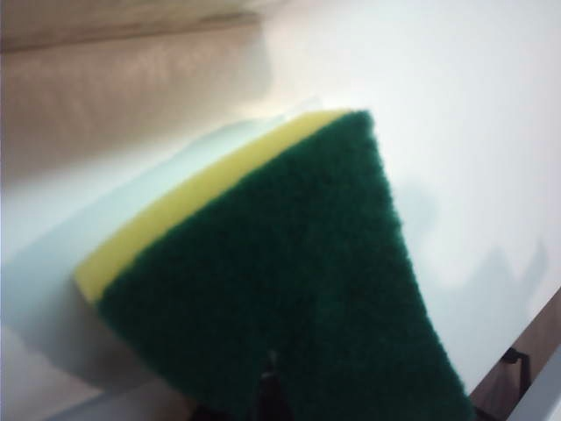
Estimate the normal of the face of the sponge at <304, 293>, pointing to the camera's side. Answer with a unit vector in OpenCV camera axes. (0.49, 0.08, -0.87)
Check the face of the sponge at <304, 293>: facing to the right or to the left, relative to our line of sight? right
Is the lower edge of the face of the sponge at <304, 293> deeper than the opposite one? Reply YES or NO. YES
